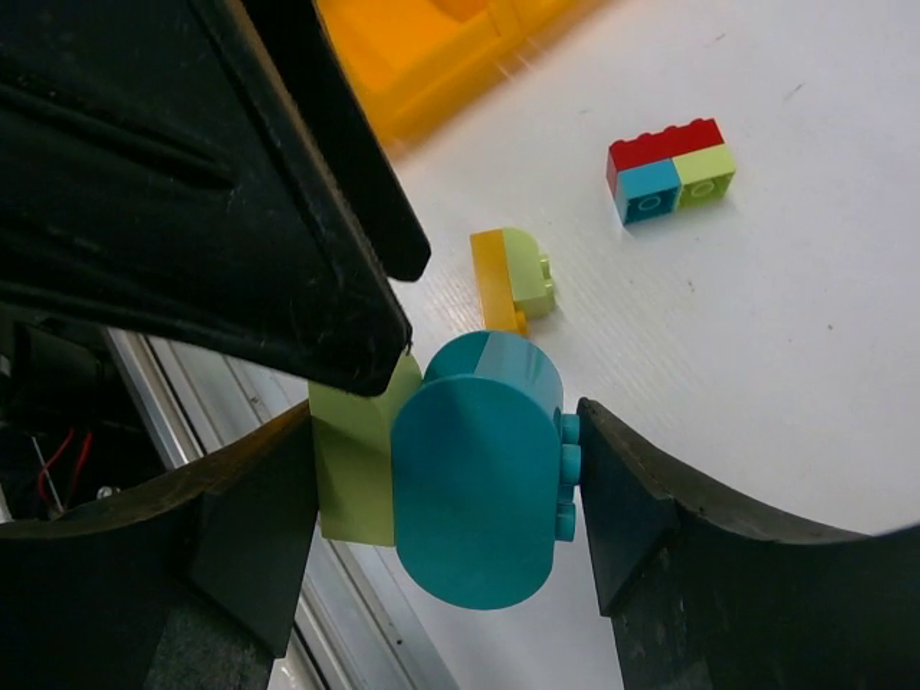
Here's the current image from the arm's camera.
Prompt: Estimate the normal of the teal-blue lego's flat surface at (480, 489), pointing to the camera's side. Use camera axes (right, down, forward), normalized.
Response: (-0.18, 0.21, -0.96)

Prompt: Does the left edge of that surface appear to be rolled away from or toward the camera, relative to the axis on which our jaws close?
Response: Away.

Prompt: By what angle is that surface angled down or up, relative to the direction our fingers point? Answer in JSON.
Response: {"direction": "up", "degrees": 38}

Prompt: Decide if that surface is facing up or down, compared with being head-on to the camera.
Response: Down.

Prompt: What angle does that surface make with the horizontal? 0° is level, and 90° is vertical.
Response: 29°.

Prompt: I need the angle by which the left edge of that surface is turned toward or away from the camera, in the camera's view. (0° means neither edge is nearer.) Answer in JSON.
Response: {"direction": "away", "degrees": 9}

